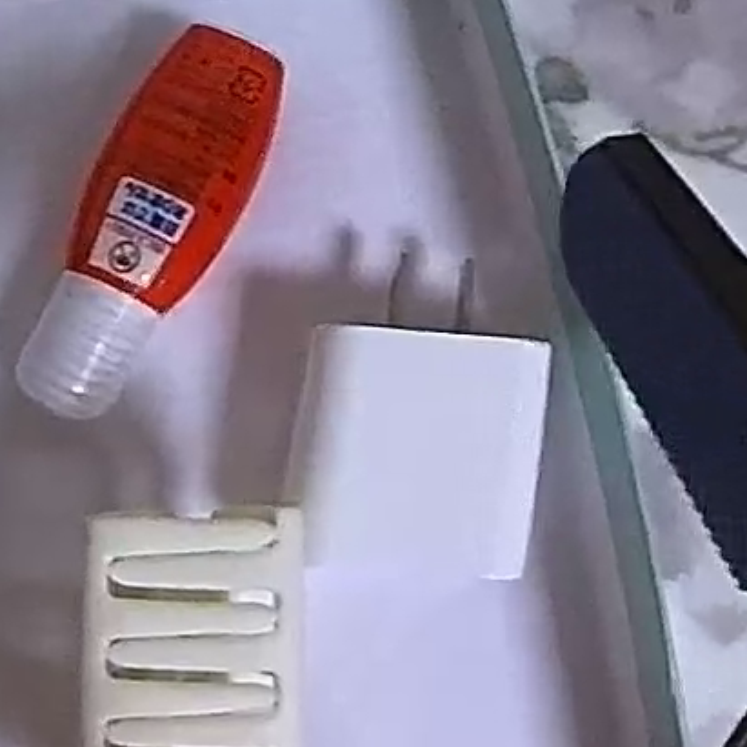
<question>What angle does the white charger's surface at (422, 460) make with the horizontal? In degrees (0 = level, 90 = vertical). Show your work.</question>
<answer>Normal (right, down, forward): (0.20, -0.06, -0.98)
Up: (0.14, -0.08, -0.99)
Result: 4°.</answer>
